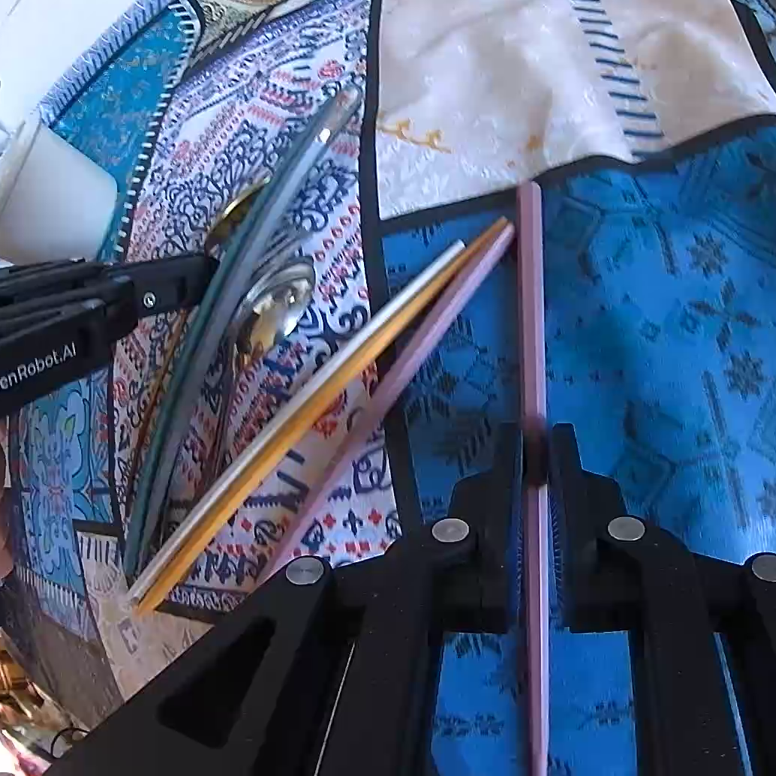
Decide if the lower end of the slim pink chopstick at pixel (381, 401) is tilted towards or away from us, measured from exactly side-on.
away
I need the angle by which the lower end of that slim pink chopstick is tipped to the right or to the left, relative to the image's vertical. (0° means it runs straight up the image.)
left by 34 degrees
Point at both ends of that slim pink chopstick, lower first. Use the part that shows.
(265, 582) and (509, 224)
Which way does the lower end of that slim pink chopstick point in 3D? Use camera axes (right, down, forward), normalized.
x=-0.57, y=0.81, z=0.18
